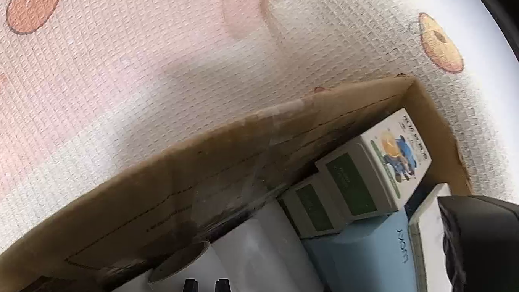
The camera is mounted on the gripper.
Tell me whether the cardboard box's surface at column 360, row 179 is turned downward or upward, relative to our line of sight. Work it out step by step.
Normal (right, down, forward): [-0.71, 0.41, -0.57]
Result: Down
